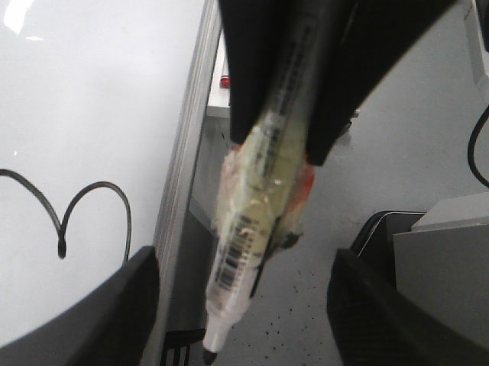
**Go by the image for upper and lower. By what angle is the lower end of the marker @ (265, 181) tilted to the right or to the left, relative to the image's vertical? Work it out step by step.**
Ends: lower (210, 365); upper (320, 0)
Result: 17° left

